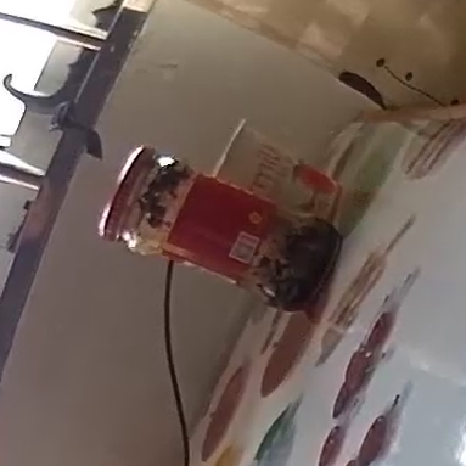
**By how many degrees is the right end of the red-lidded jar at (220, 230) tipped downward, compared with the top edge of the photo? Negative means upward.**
23

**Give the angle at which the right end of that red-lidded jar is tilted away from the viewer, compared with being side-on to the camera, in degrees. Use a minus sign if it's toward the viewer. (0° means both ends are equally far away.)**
2

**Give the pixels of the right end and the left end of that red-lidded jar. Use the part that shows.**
(324, 278) and (114, 188)

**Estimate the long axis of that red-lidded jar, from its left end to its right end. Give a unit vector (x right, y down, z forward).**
(0.91, 0.42, 0.05)

